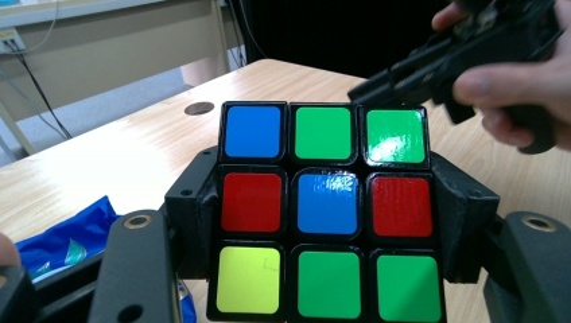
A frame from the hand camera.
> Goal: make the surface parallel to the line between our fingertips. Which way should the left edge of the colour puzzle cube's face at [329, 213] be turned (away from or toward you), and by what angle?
turn it 3 deg toward me
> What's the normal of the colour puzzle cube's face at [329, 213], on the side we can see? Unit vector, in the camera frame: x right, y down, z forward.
(-0.05, -0.22, -0.97)
